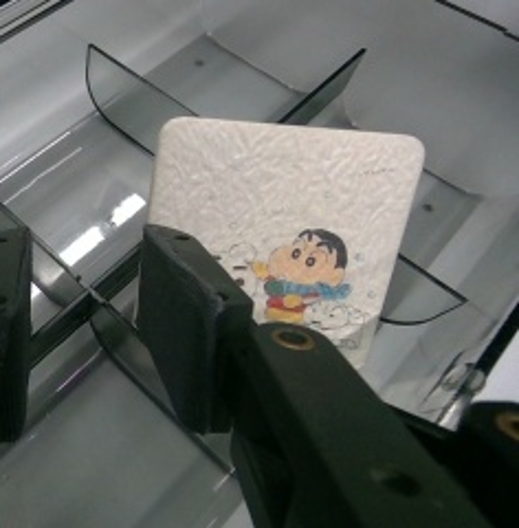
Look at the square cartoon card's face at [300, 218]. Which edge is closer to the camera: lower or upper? upper
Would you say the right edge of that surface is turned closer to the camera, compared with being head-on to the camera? no
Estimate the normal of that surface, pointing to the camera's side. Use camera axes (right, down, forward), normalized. (0.37, 0.25, -0.90)
